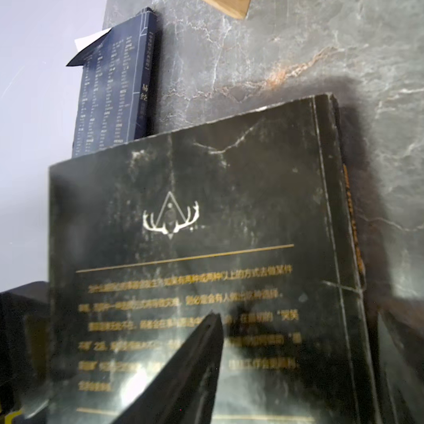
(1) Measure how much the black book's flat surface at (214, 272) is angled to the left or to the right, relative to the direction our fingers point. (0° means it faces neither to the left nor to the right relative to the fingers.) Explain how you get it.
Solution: Normal (right, down, forward): (-0.55, -0.05, -0.83)
Fingers: (0.25, -0.55, 0.79)
Result: To the left by 21 deg.
